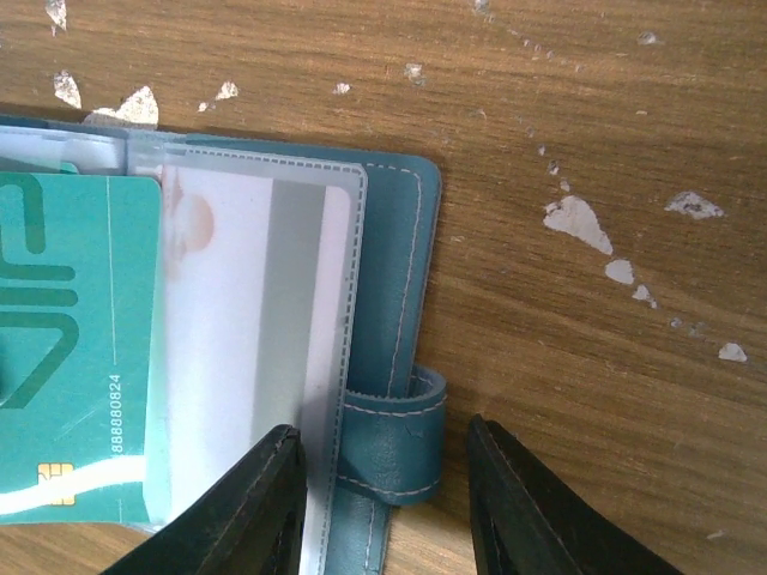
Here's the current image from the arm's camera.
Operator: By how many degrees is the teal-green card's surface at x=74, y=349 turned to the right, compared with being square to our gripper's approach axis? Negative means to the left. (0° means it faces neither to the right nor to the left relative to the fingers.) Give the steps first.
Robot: Normal (right, down, forward): x=-0.04, y=0.13, z=-0.99
Fingers: x=0.00, y=-0.44, z=0.90
Result: -2
